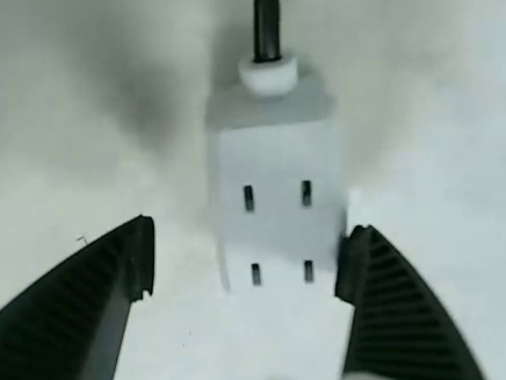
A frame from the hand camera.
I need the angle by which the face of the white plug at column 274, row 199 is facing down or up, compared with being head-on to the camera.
down by 32°
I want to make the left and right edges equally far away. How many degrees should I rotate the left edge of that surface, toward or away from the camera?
turn it away from the camera by 4°
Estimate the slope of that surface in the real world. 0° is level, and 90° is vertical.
1°
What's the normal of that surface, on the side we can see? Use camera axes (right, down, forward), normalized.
x=0.02, y=0.52, z=-0.85
